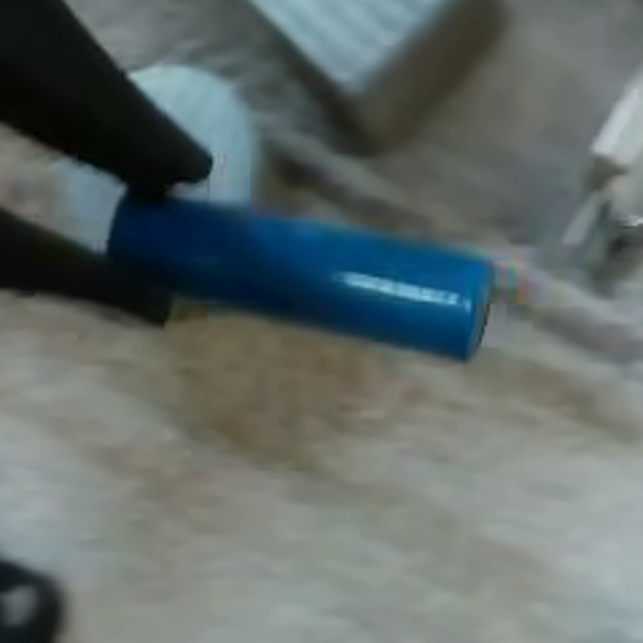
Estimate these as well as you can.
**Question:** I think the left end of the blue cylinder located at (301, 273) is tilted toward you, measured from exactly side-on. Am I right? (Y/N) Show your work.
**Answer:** Ends: left (111, 229); right (487, 315)
Axis, right to left (right, down, forward): (-0.94, -0.21, 0.26)
Result: N

